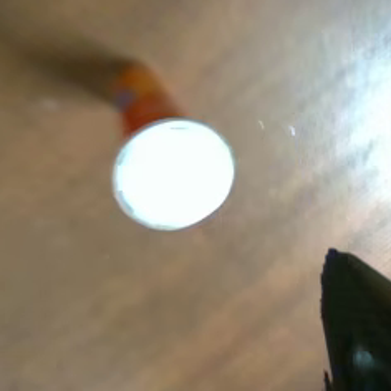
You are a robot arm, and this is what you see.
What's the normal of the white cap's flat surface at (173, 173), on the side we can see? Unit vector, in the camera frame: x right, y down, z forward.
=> x=0.27, y=0.27, z=-0.92
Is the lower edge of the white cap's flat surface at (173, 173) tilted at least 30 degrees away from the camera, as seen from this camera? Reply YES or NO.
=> NO
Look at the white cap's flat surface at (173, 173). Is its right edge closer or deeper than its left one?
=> Deeper
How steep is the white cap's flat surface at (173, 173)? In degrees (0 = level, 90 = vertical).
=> 8 degrees
